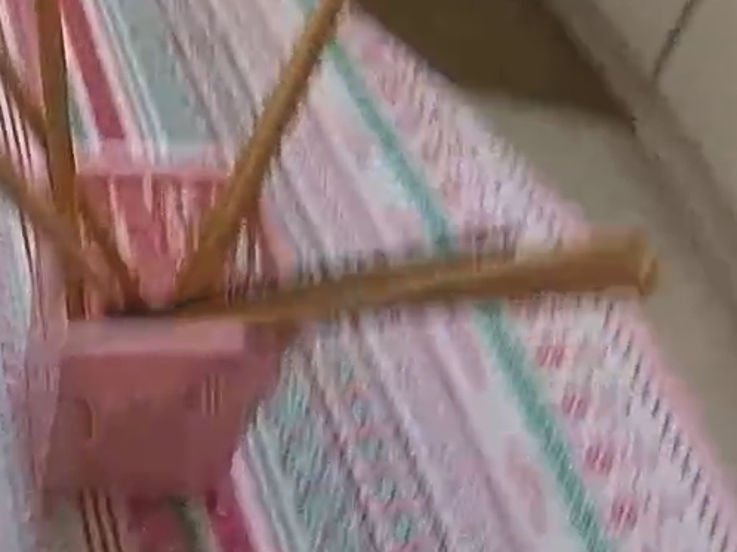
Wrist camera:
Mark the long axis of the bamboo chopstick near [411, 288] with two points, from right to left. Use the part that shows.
[655, 262] and [164, 316]
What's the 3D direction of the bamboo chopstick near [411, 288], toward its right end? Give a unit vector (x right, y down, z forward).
[0.78, -0.11, -0.61]
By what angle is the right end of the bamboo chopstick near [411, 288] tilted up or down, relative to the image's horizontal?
Up by 6°.
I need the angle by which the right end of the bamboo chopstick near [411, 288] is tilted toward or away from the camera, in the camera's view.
Toward the camera by 38°.
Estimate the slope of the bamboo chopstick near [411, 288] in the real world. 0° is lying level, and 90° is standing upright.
49°.
